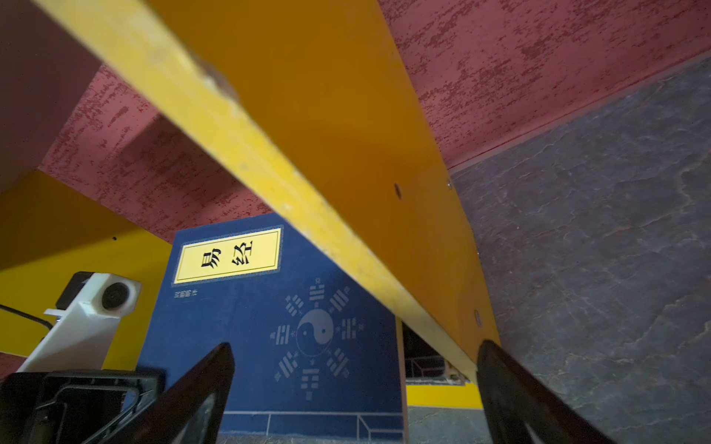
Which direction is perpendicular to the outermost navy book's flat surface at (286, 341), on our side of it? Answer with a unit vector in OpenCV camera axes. (-0.32, -0.48, -0.82)
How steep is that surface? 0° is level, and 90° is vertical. 17 degrees
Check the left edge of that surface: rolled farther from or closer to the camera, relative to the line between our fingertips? farther
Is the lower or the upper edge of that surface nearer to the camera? lower
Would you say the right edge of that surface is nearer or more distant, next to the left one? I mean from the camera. nearer
